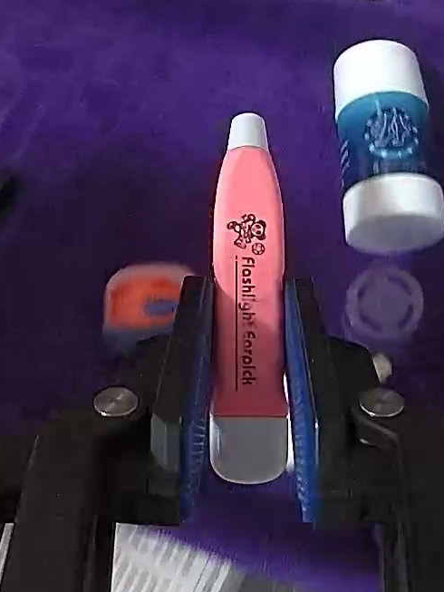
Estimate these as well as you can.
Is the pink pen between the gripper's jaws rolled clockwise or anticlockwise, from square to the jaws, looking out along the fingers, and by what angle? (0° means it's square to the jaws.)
1 degree anticlockwise

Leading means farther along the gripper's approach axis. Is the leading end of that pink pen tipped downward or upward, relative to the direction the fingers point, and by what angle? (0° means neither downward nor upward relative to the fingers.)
50 degrees up

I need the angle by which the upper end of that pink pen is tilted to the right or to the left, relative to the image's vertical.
1 degree left

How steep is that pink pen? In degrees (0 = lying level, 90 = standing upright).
6 degrees

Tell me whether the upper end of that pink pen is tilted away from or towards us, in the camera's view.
away

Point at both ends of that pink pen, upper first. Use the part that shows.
(x=246, y=114) and (x=251, y=483)

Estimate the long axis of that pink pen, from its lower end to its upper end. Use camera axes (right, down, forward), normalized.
(0.00, -0.98, 0.19)

